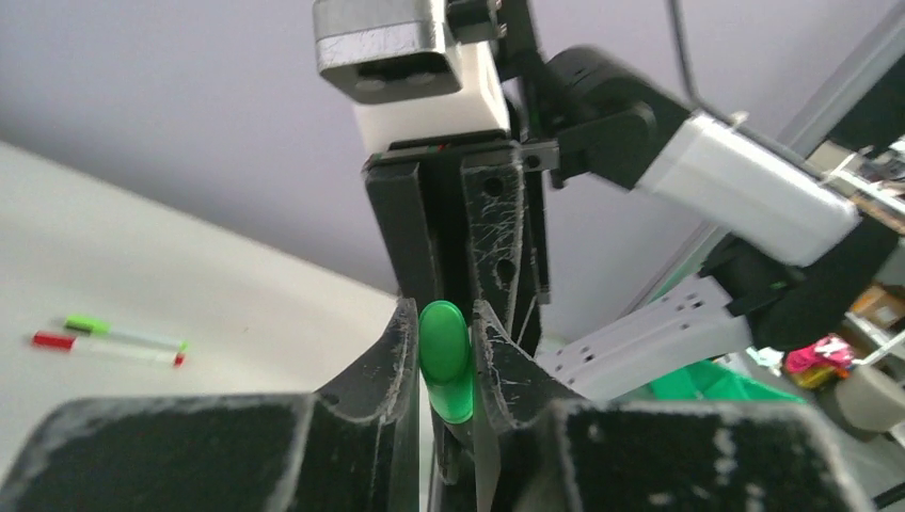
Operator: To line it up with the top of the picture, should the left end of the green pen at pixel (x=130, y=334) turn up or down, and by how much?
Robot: Turn it 12° down
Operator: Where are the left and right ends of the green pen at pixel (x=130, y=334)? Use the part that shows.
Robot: (x=65, y=319) and (x=187, y=346)
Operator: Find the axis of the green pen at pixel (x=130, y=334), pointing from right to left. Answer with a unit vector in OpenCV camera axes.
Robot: (-0.89, -0.30, -0.33)
